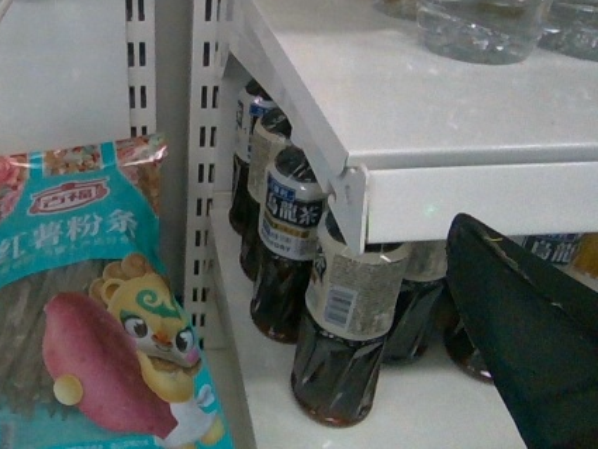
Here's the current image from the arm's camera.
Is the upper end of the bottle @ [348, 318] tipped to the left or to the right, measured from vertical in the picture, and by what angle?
12 degrees right
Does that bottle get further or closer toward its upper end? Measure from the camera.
closer
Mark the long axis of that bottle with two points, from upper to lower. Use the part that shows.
[369, 220] and [326, 424]
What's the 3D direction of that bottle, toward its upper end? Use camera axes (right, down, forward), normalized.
(0.11, -0.79, -0.61)
